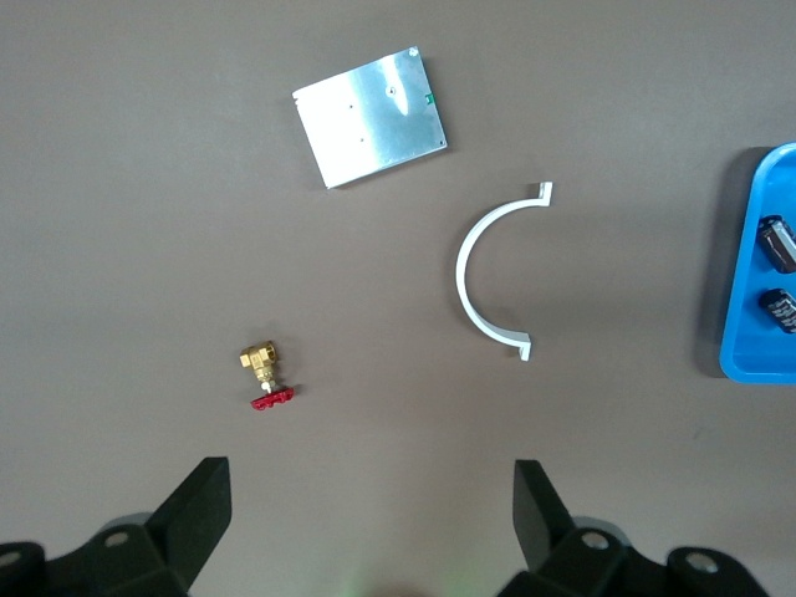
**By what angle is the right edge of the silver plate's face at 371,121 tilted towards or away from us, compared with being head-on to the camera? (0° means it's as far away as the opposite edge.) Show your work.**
Normal (right, down, forward): (-0.02, 0.25, -0.97)
Result: 4 degrees towards

